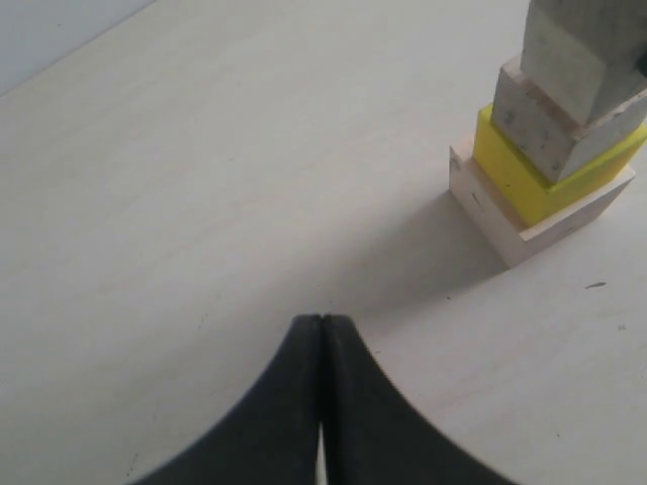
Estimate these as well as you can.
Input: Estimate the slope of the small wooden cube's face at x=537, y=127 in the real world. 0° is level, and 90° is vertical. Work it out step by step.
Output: Normal (right, down, forward): x=-0.83, y=0.55, z=0.02
Up: x=-0.22, y=-0.29, z=-0.93
Result: 90°
